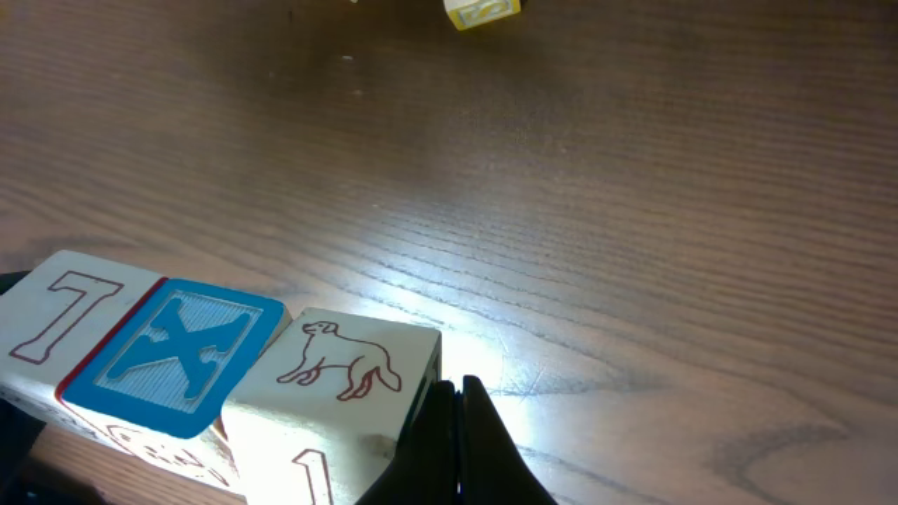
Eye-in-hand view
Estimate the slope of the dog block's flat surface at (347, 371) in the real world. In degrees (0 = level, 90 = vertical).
68°

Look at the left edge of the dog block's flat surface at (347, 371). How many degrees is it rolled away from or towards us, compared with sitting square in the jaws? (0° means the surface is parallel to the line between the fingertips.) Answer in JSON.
{"direction": "away", "degrees": 1}

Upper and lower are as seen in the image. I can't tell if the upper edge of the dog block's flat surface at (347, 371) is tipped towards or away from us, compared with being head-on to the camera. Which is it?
Away

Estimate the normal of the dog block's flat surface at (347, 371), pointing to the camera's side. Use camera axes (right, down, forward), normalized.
[0.00, -0.83, -0.55]

